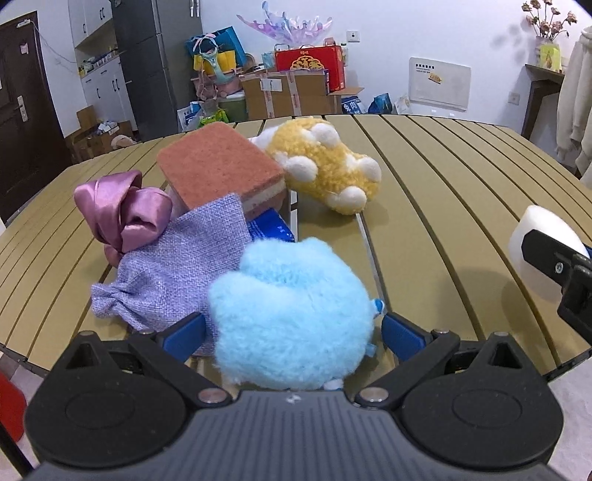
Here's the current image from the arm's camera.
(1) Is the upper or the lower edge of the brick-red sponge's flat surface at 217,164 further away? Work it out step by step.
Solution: Normal (right, down, forward): x=-0.02, y=-0.54, z=-0.84
Result: the upper edge
